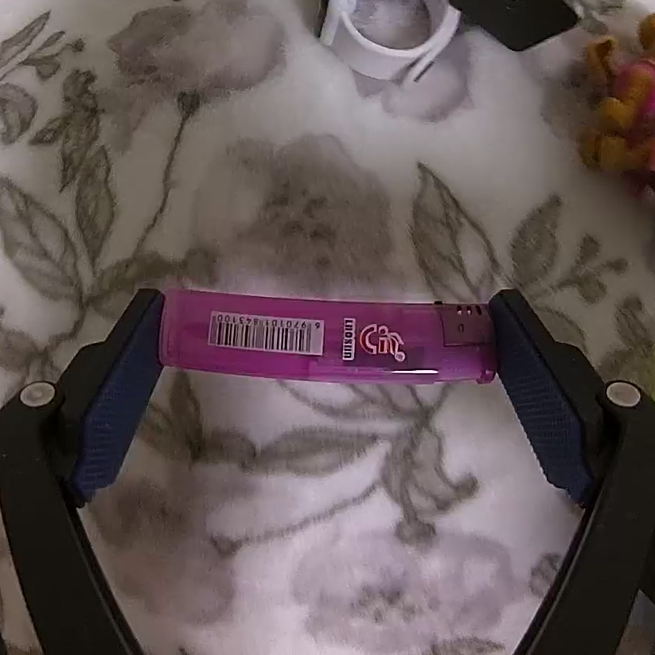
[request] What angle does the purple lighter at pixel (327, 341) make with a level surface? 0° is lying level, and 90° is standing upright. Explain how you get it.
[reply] Ends: right (495, 344); left (160, 325)
Axis, left to right (right, down, forward): (1.00, 0.06, 0.01)
Up: (-0.02, 0.04, -1.00)
Result: 2 deg
